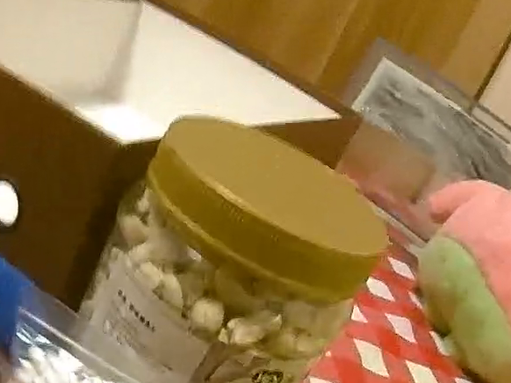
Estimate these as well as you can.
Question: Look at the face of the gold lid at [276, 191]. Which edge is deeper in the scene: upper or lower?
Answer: the upper edge

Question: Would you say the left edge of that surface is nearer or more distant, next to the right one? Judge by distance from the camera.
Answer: nearer

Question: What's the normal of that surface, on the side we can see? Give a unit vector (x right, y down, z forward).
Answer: [0.44, -0.82, -0.36]

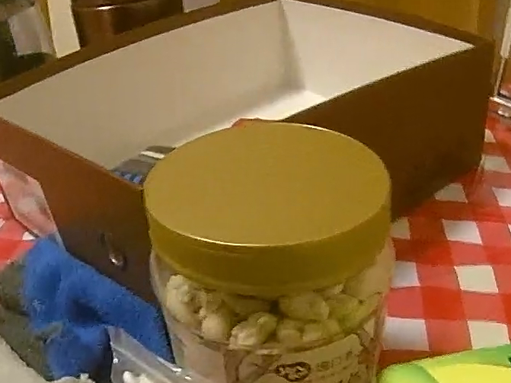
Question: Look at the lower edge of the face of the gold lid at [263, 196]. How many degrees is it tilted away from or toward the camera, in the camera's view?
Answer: 57° toward the camera

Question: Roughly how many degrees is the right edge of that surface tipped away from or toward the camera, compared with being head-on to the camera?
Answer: 7° toward the camera

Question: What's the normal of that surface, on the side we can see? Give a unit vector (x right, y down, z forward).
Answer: [-0.08, -0.84, -0.54]

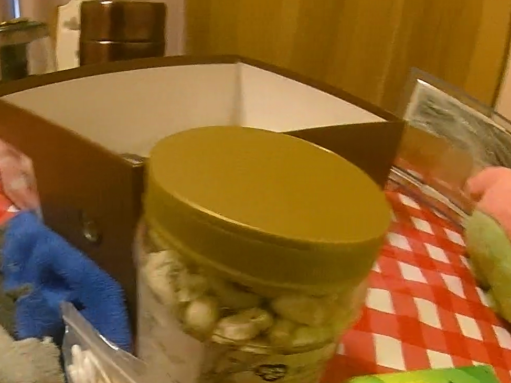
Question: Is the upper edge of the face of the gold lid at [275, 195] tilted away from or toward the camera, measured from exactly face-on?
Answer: away from the camera

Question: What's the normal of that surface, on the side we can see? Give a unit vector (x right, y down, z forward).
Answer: [0.18, -0.86, -0.47]

